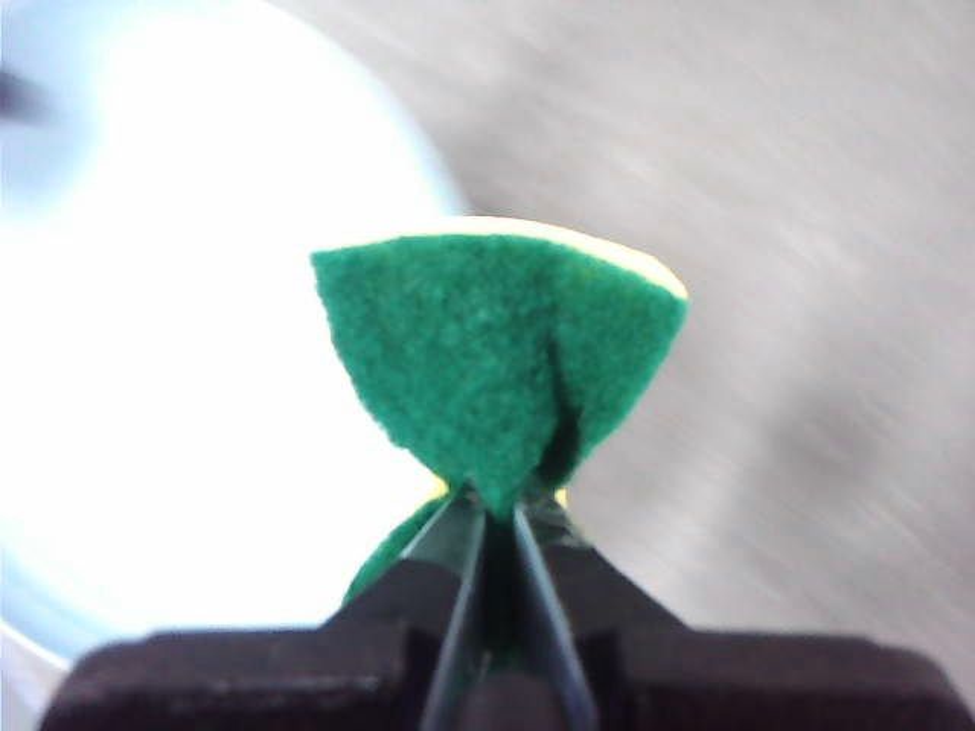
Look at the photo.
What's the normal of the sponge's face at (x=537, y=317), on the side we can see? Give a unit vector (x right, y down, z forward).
[0.07, 0.06, -1.00]
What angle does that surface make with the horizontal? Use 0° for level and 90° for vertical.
34°
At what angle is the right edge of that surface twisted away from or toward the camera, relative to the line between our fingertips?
5° away
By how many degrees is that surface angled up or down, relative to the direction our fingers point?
18° up
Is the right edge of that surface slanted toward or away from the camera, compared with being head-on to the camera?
Away
